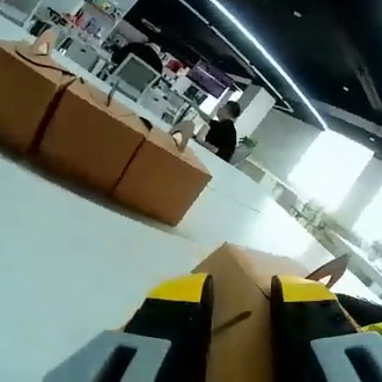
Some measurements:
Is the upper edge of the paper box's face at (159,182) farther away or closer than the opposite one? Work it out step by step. Normal (right, down, forward): x=0.30, y=0.52, z=-0.80
Result: Closer.
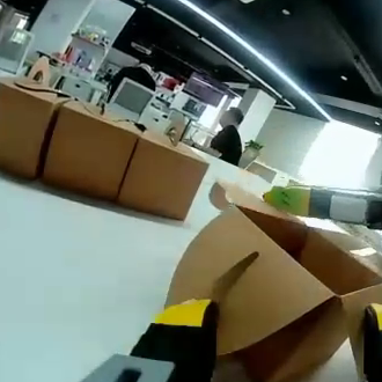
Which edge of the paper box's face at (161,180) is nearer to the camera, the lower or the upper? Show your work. Normal (right, down, forward): x=0.33, y=0.40, z=-0.85
Result: Upper.
